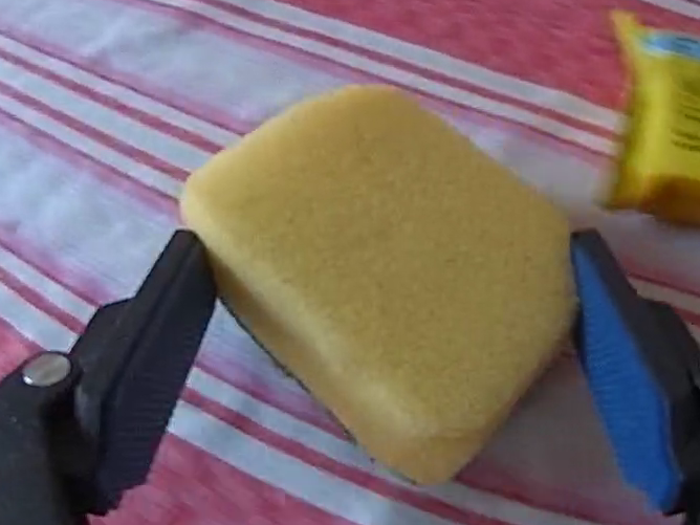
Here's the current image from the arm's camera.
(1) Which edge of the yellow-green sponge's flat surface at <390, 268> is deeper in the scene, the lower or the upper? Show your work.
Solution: Normal (right, down, forward): [0.08, -0.40, -0.91]
Result: the upper edge
